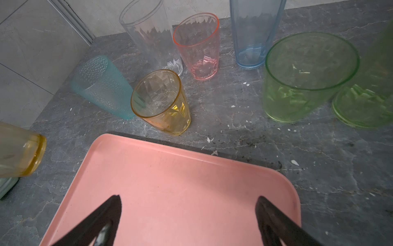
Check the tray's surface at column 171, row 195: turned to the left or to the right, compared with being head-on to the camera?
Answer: Left
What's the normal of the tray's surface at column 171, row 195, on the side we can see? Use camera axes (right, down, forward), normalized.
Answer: (-0.25, -0.44, -0.86)
